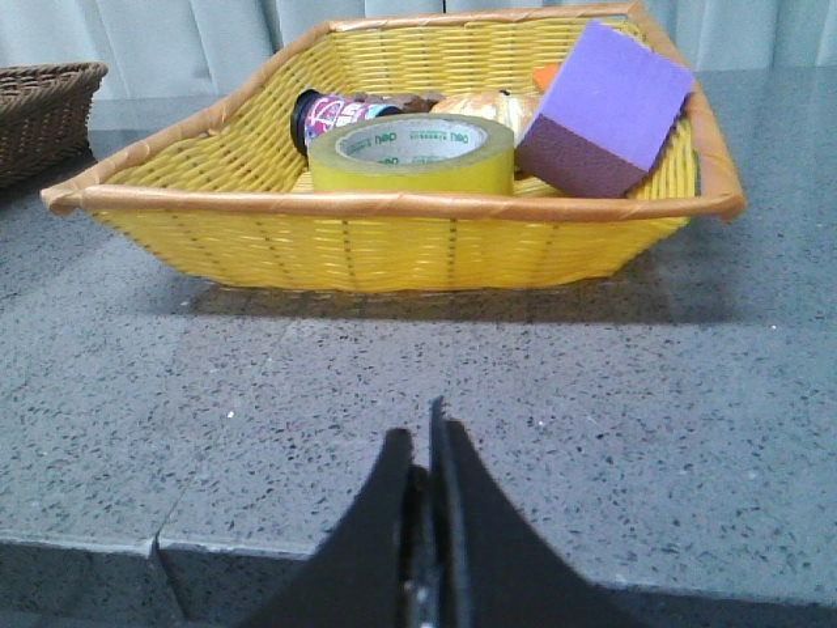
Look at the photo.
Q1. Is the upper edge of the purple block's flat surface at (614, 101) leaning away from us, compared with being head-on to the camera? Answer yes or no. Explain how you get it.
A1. Normal (right, down, forward): (0.09, -0.17, -0.98)
Result: yes

